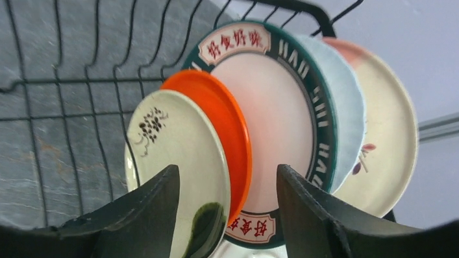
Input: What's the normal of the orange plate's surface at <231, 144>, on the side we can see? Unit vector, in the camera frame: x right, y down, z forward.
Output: [-0.64, -0.01, -0.77]
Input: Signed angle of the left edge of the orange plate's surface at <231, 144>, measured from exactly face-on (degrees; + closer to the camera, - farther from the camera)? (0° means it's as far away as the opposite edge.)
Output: -39
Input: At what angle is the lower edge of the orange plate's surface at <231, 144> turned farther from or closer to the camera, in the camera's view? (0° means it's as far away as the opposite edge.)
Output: Farther by 3 degrees.
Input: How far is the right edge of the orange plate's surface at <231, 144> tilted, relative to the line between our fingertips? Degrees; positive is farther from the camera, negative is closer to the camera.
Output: -39
